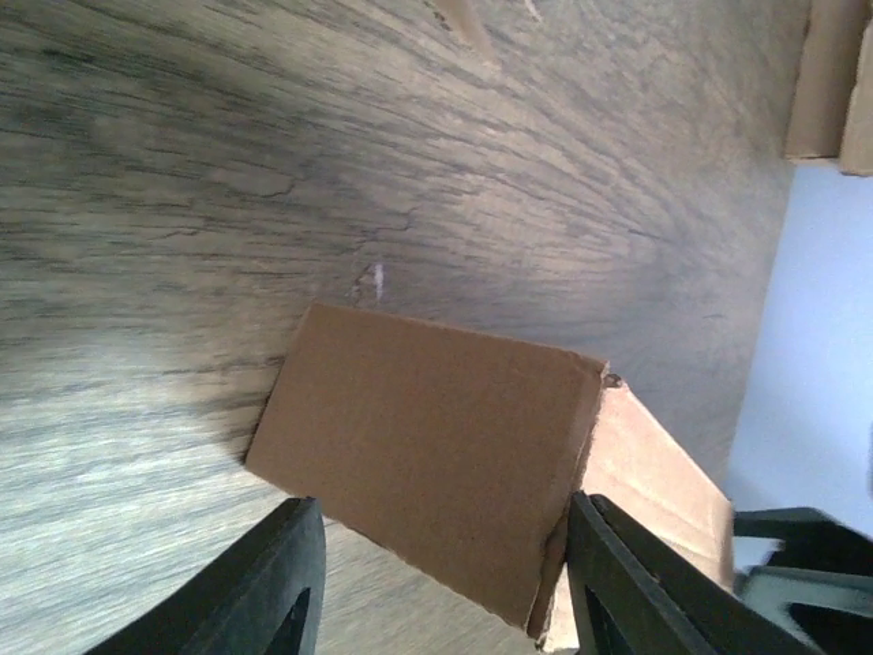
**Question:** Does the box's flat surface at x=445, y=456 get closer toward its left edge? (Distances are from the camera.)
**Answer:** No

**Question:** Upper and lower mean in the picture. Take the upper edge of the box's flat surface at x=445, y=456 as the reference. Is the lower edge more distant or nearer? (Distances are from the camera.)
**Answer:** Nearer

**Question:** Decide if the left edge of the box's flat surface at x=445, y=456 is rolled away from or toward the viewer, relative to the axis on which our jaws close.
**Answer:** Away

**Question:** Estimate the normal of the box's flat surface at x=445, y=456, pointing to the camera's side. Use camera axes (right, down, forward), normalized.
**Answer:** x=-0.54, y=-0.41, z=-0.73

